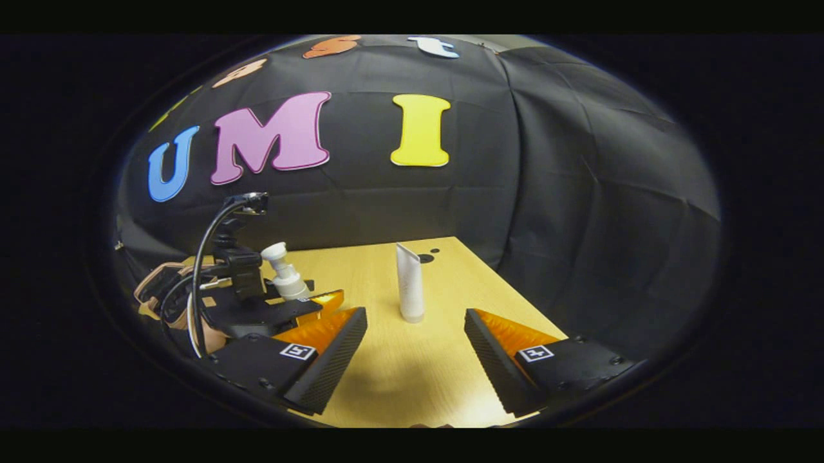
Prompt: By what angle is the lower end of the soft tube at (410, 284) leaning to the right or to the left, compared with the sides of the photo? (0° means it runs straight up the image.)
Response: To the right by 6 degrees.

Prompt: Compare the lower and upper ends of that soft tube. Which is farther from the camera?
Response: The lower end.

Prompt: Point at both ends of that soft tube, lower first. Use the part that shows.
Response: (414, 323) and (406, 244)

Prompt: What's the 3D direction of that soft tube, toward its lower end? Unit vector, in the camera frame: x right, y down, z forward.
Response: [0.07, 0.95, 0.31]

